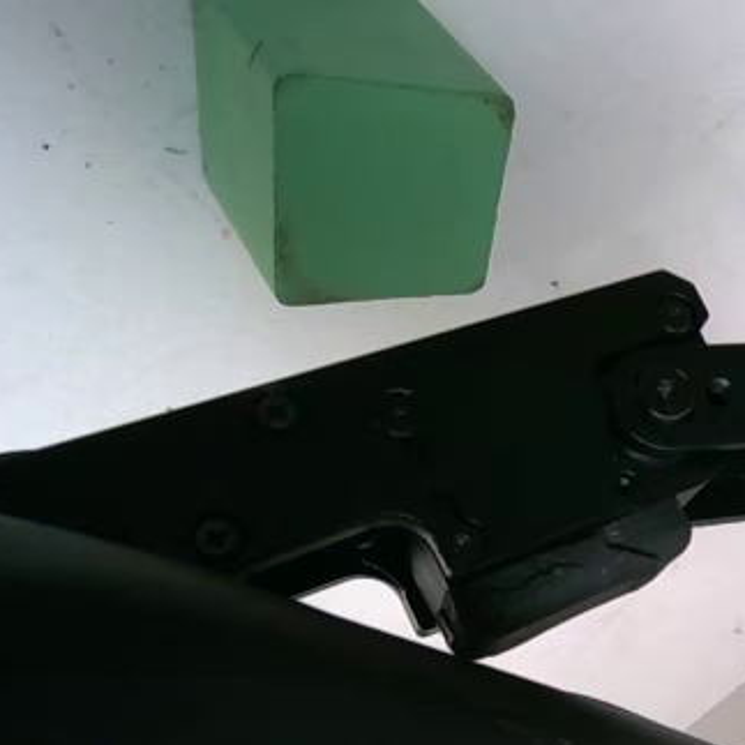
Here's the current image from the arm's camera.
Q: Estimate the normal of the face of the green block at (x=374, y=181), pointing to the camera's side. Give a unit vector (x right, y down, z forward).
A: [0.36, 0.59, -0.72]
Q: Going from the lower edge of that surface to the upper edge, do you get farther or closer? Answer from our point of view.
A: closer
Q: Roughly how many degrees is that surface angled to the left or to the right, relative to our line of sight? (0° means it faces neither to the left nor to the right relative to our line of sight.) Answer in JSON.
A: {"direction": "right", "degrees": 23}
